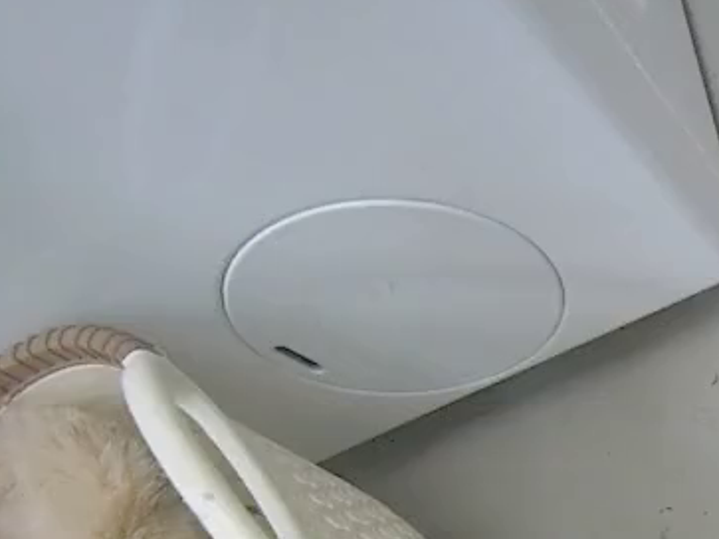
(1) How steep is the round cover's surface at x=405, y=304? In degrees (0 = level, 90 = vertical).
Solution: 87°
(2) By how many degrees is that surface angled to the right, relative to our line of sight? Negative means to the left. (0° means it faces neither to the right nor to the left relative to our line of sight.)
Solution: 6
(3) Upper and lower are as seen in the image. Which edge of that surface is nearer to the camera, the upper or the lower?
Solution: upper
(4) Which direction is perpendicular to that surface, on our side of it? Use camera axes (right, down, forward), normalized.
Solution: (0.05, 0.78, -0.62)
